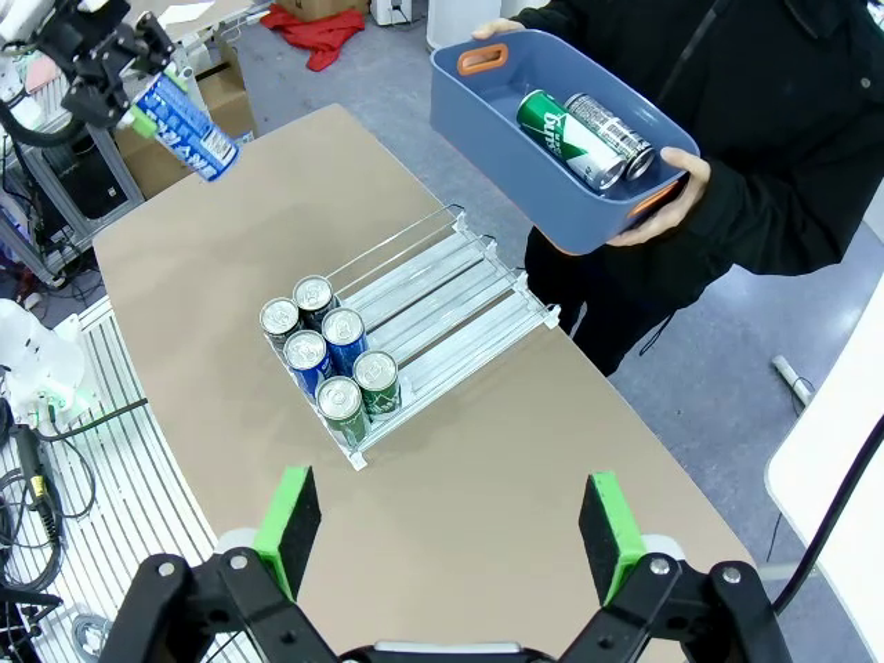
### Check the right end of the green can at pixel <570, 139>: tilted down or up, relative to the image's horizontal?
Down

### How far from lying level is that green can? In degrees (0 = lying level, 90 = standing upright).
2 degrees

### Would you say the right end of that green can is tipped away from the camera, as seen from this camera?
No

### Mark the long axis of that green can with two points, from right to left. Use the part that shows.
<617, 180> and <522, 101>

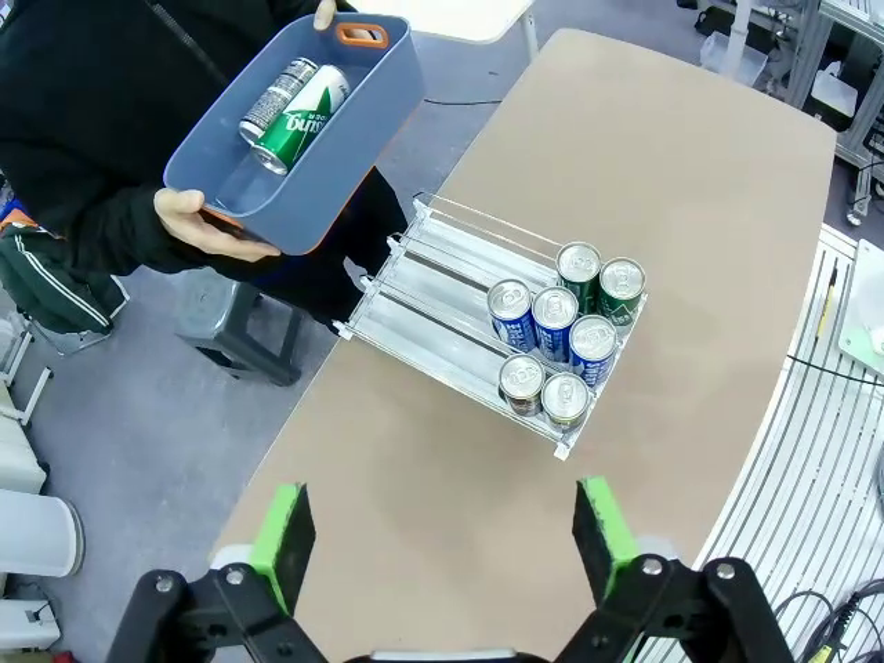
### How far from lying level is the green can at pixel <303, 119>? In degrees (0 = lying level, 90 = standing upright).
0 degrees

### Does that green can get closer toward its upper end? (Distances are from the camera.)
No

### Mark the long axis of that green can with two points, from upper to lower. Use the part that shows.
<342, 72> and <266, 167>

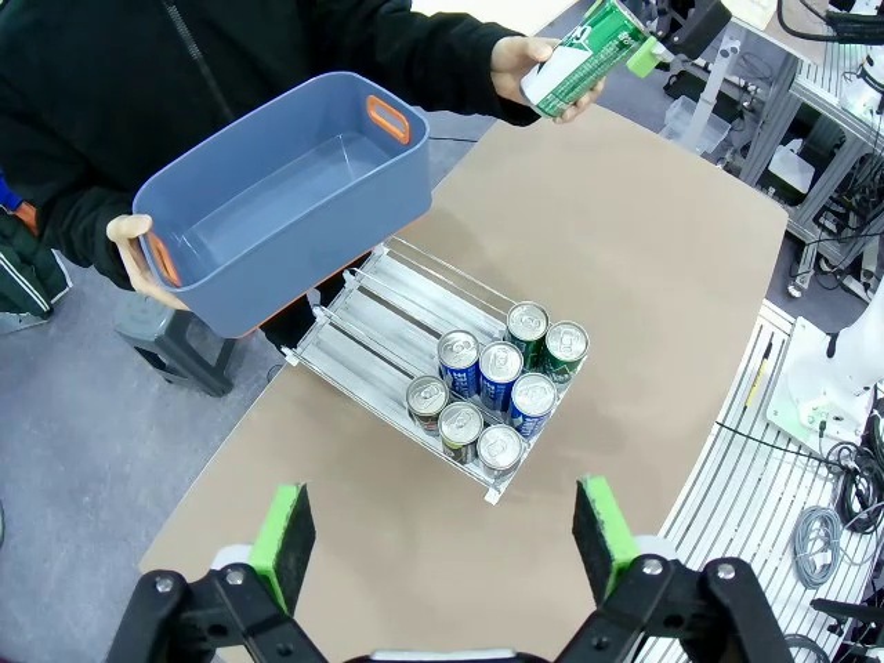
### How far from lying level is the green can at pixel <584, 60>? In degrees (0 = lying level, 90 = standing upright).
50 degrees

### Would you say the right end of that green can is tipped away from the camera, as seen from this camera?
No

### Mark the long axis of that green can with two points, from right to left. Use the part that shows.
<635, 17> and <532, 104>

